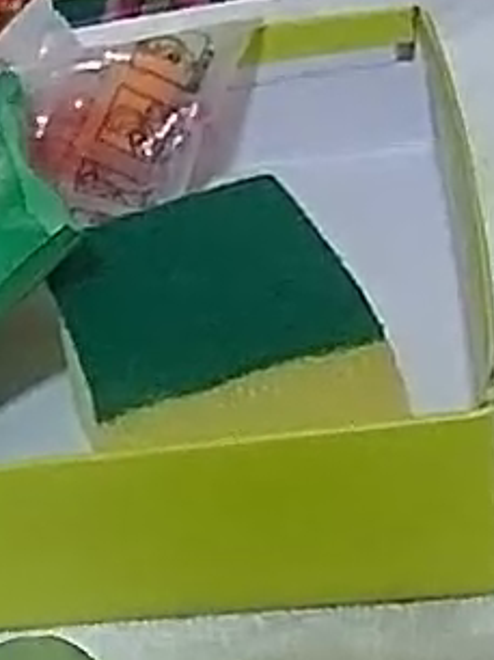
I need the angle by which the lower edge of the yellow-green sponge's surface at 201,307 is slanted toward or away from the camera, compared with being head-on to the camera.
51° toward.

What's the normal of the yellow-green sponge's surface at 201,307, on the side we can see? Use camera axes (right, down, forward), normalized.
[-0.19, -0.75, -0.63]

